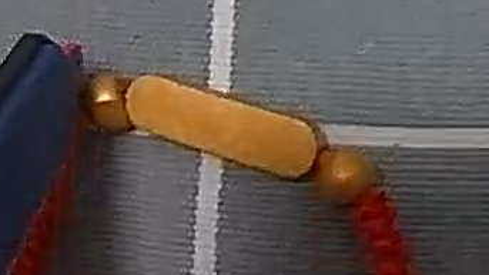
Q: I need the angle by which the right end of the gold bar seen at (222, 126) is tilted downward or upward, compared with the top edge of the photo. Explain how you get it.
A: Ends: right (319, 155); left (125, 94)
Result: 18 deg downward
